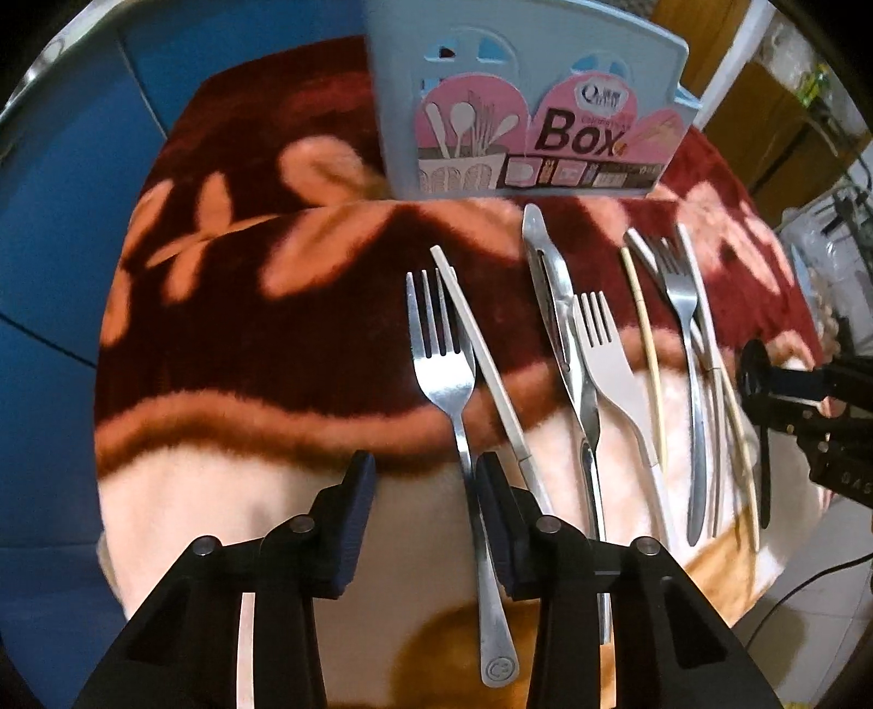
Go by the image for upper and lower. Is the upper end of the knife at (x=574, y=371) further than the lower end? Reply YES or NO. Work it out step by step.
Ends: upper (x=524, y=205); lower (x=599, y=541)
Axis, lower to upper (right, down, forward): x=-0.17, y=-0.96, z=0.24
Result: YES

